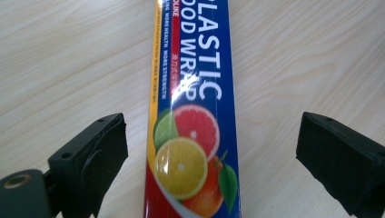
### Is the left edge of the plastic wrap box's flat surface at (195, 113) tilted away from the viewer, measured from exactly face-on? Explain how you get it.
Normal (right, down, forward): [0.13, -0.26, -0.96]
Result: no

